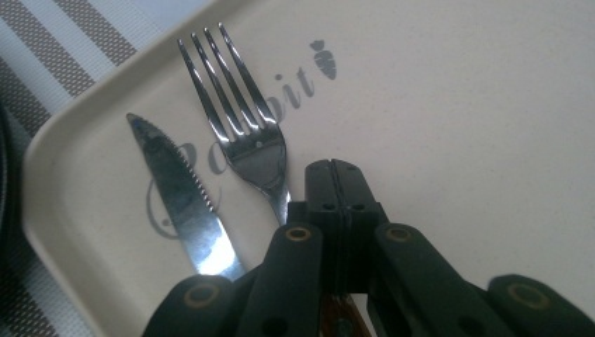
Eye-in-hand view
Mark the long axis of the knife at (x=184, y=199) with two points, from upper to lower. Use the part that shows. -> (x=139, y=110) and (x=228, y=284)
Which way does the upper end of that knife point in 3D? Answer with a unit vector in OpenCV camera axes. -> x=-0.52, y=-0.82, z=0.25
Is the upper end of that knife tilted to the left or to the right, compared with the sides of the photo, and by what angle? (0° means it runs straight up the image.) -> 27 degrees left
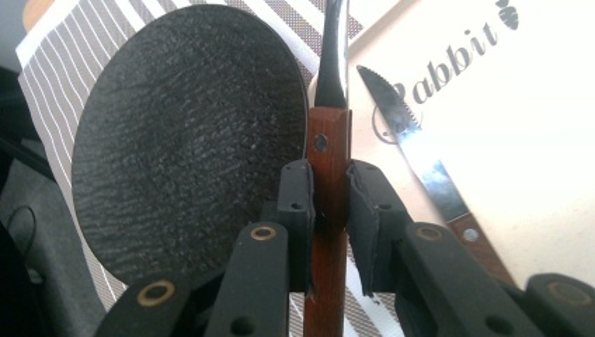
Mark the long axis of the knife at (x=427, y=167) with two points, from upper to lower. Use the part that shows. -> (x=364, y=62) and (x=501, y=288)
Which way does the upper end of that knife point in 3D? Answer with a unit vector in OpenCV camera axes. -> x=-0.37, y=-0.86, z=0.35
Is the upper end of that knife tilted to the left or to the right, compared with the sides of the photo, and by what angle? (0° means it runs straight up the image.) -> 31 degrees left
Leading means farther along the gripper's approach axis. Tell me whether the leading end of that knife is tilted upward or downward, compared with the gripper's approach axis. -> Up
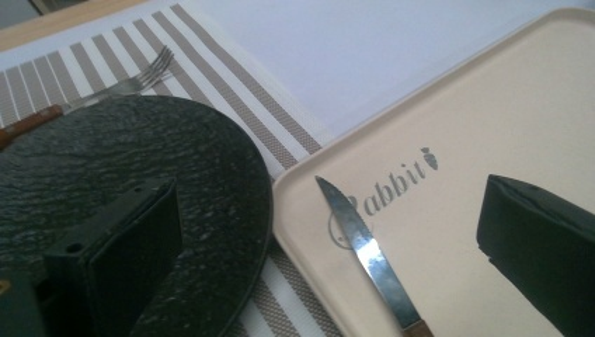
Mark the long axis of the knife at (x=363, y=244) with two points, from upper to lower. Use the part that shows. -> (x=322, y=176) and (x=412, y=325)
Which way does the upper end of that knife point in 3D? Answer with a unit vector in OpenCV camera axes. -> x=-0.42, y=-0.74, z=0.52
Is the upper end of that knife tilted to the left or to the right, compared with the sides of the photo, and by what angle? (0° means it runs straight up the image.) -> 31 degrees left
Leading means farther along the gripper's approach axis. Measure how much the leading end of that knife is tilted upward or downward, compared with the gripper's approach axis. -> 38 degrees up
